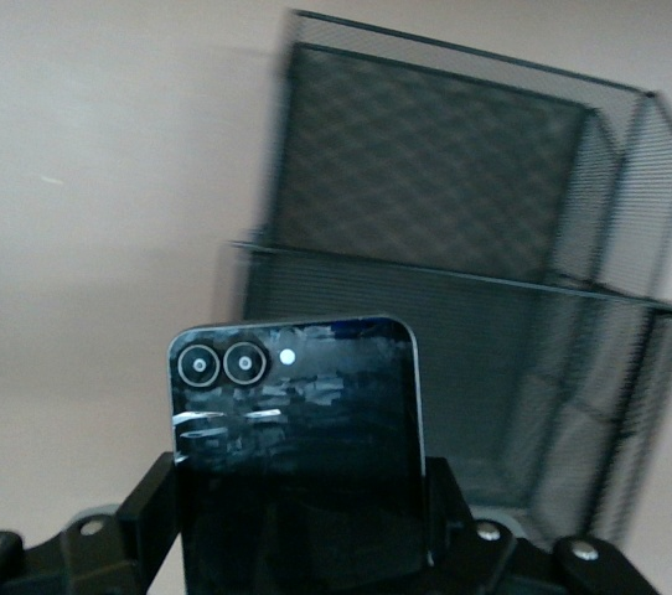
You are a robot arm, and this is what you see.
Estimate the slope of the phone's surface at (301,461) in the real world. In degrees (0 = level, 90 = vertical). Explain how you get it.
Normal (right, down, forward): [0.00, -0.01, -1.00]
Up: [0.11, 0.21, -0.97]
Result: 14 degrees
